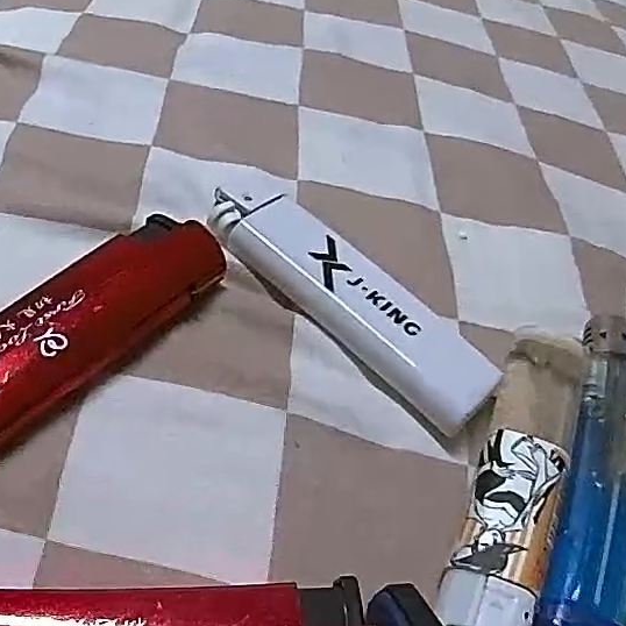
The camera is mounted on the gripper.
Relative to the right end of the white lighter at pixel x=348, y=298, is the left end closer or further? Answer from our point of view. Further.
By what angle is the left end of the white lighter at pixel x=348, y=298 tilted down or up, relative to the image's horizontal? Up by 40 degrees.
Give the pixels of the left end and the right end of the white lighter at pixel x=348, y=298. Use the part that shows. x=214, y=193 and x=476, y=410
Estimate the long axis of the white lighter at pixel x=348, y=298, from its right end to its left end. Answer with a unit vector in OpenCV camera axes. [-0.73, -0.61, 0.30]
